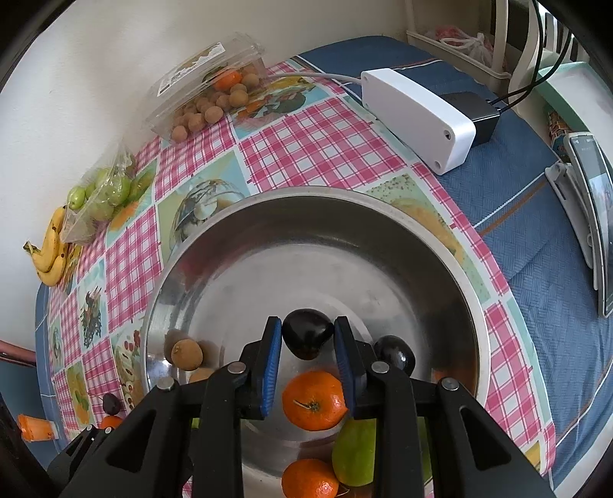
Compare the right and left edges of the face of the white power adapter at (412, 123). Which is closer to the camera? The right edge.
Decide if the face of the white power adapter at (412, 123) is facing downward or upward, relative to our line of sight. Downward.
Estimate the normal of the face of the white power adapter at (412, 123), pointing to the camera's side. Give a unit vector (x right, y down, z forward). [-0.89, 0.45, -0.05]
